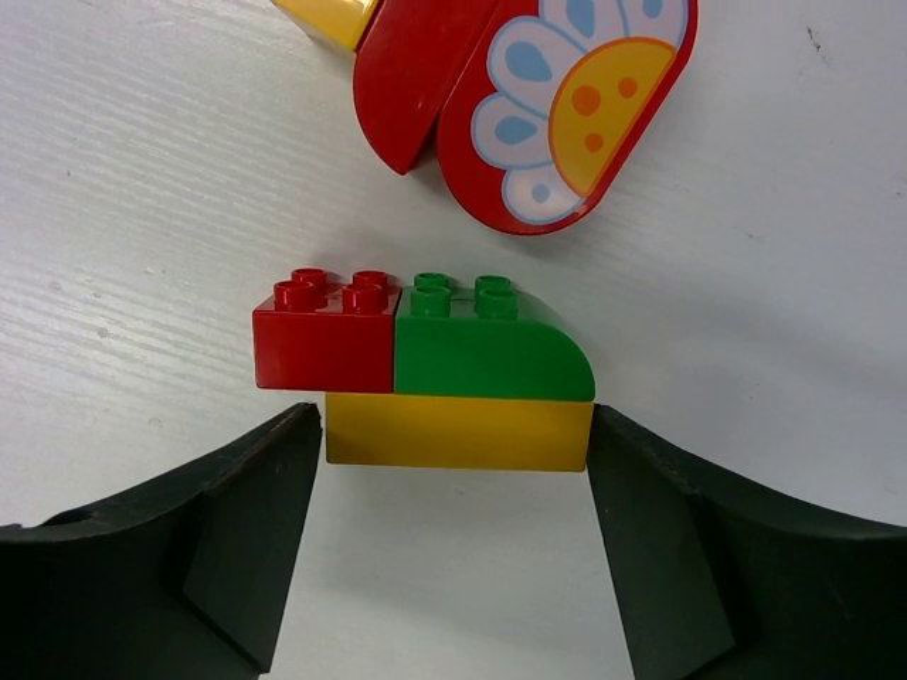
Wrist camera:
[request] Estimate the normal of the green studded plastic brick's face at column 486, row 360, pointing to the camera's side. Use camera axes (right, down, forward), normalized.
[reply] [0.00, 0.26, -0.97]
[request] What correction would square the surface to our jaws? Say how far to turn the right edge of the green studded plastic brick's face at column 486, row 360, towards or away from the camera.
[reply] Turn it 1 deg towards the camera
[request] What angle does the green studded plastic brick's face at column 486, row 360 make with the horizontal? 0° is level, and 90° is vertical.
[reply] 4 deg
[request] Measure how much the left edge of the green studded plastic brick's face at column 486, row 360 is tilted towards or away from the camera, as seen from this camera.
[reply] 4 deg towards
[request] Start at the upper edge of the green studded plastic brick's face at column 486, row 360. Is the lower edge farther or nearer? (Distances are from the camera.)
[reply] Farther
